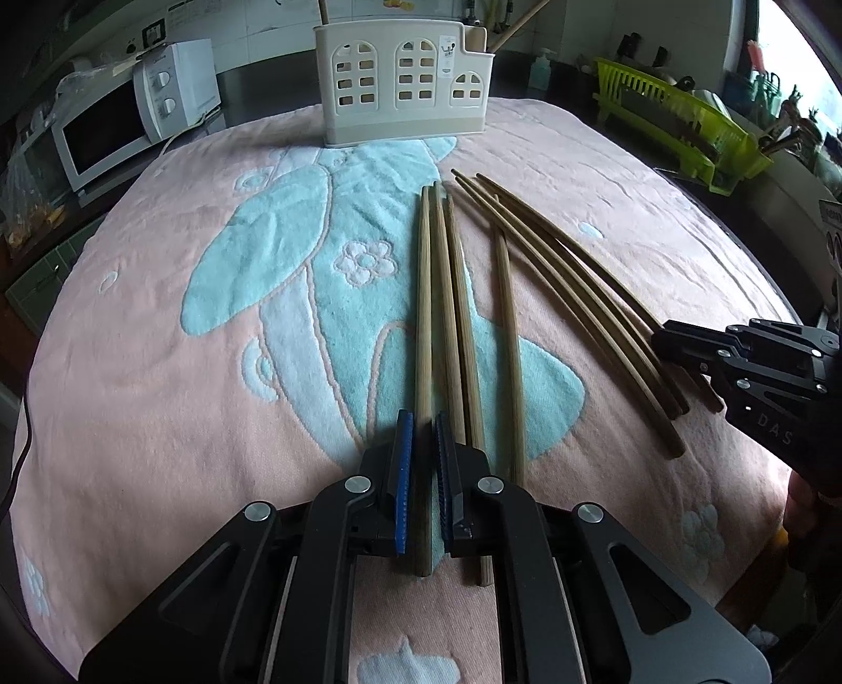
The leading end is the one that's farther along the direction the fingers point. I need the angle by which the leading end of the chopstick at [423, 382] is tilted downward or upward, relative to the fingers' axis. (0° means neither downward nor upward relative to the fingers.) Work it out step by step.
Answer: Ends: upper [424, 187]; lower [421, 576]
Axis, lower to upper (right, down, forward): x=0.01, y=-0.83, z=0.56
Fingers: x=0.00, y=-0.27, z=0.96
Result: 40° upward
